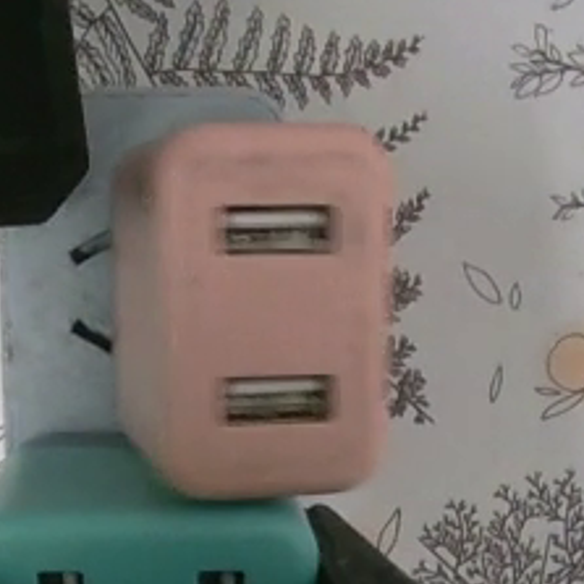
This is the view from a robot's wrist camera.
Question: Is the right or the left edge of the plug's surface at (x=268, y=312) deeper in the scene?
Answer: right

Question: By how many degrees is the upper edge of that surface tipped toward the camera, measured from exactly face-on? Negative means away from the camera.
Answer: 7

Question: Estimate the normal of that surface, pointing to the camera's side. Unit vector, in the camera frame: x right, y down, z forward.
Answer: x=0.18, y=0.10, z=-0.98

